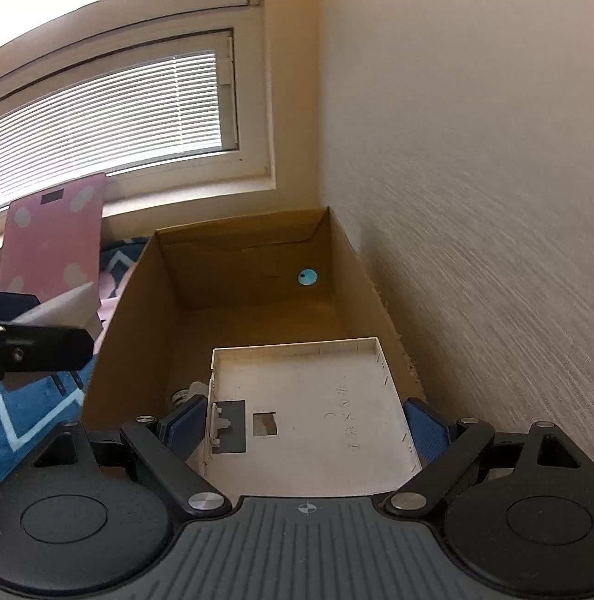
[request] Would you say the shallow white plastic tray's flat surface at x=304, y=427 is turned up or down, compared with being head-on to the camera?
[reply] Up
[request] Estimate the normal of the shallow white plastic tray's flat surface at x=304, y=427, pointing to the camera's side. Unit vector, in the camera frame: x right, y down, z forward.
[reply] (-0.02, -0.75, -0.66)
